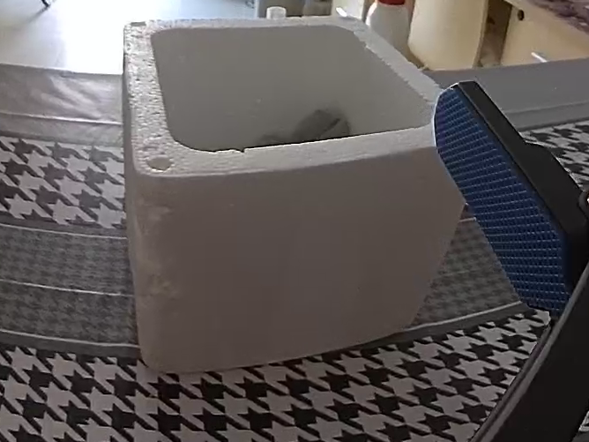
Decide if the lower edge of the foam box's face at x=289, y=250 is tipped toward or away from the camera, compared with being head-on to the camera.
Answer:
away
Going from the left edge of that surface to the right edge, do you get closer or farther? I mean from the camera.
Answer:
farther
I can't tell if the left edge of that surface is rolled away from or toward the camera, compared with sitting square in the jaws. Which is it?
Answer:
toward
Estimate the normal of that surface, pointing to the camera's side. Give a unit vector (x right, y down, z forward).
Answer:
[0.29, 0.66, -0.69]
